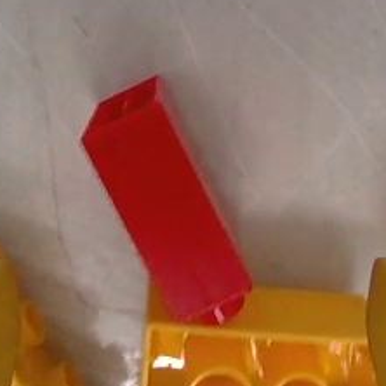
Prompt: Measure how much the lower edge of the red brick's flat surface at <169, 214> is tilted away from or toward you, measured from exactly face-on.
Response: 19° away.

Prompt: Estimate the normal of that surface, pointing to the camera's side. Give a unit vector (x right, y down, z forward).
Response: [0.04, 0.30, -0.95]

